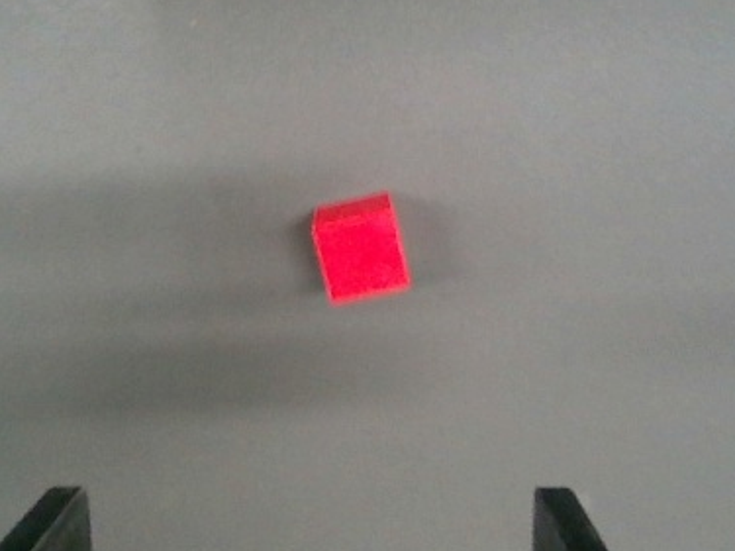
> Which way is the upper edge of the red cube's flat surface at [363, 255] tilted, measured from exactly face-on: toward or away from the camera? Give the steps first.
Normal (right, down, forward): x=0.07, y=0.30, z=-0.95
Result: Toward
